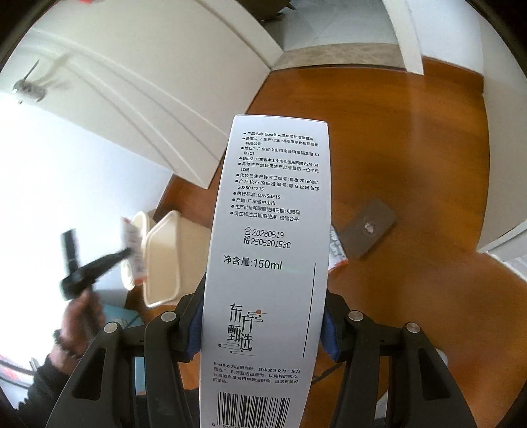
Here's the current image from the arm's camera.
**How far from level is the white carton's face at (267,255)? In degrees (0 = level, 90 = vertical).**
34°

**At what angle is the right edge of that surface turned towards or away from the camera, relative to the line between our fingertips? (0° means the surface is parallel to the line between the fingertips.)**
3° towards

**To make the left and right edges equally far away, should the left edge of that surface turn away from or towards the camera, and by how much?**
turn it 1° towards the camera

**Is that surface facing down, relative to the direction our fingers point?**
no

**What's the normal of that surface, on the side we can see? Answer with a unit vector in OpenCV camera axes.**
x=-0.03, y=-0.28, z=-0.96

